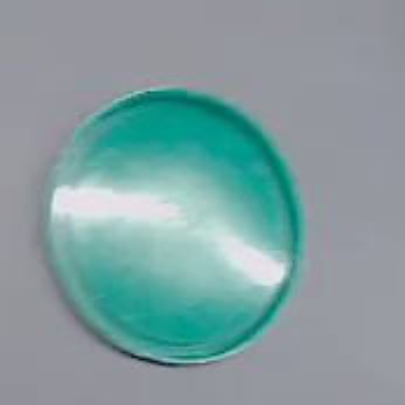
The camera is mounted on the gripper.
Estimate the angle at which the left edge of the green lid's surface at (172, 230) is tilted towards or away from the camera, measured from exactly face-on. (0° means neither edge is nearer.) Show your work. Normal (right, down, forward): x=0.27, y=-0.23, z=-0.93
Result: Towards by 13 deg
